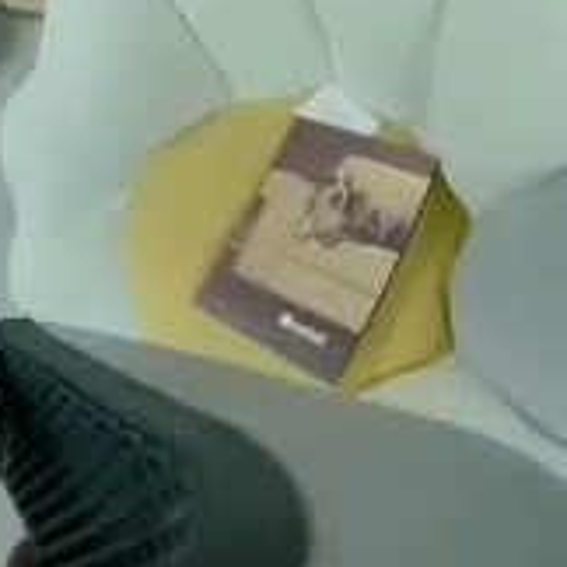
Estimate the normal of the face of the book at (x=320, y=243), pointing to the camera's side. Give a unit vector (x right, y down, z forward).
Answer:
(-0.17, -0.24, -0.96)
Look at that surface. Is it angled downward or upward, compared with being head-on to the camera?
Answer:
Up
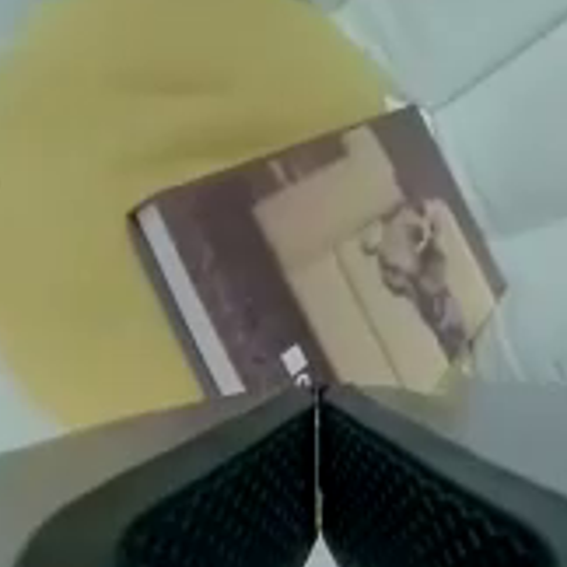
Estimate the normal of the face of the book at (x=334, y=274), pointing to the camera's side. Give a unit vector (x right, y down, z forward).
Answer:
(0.58, -0.18, -0.79)
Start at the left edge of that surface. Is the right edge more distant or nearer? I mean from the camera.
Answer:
More distant
